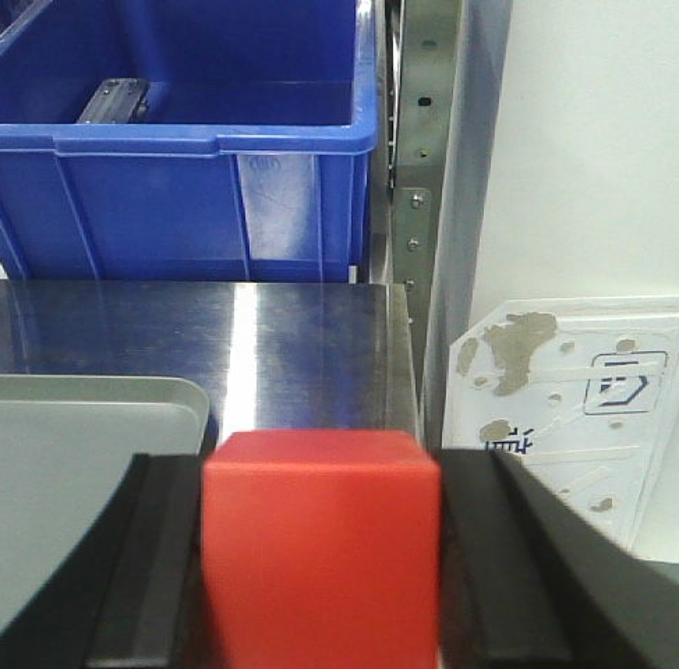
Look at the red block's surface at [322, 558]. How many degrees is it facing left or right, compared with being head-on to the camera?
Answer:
5 degrees right.
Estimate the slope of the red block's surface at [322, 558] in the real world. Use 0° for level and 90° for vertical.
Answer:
63 degrees.
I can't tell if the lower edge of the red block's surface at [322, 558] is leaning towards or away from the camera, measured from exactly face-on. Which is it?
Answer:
Away.
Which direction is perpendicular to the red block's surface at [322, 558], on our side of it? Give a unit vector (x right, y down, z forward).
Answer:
[0.10, 0.17, -0.98]
